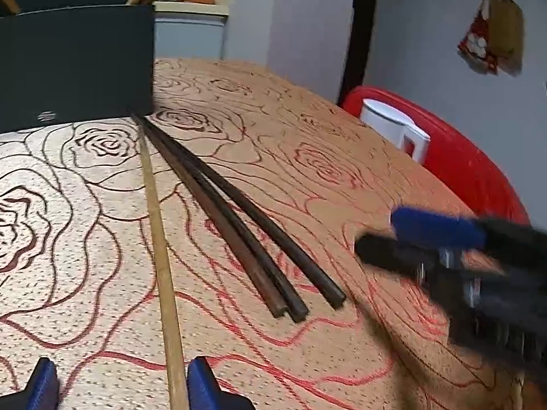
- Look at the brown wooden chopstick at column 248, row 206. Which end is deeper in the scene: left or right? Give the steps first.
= Ends: right column 342, row 304; left column 142, row 119
Axis, left to right (right, down, forward): x=0.63, y=0.54, z=-0.55
Result: the left end
